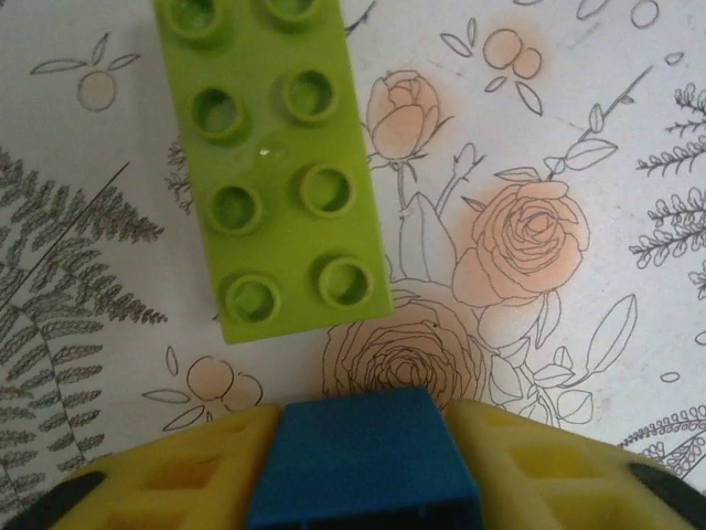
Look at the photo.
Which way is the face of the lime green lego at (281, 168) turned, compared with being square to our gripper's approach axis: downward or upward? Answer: Upward.
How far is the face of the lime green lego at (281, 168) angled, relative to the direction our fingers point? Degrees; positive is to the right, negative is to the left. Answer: 3
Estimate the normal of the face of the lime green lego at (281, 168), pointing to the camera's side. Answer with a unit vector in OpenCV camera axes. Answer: (0.02, 0.06, -1.00)
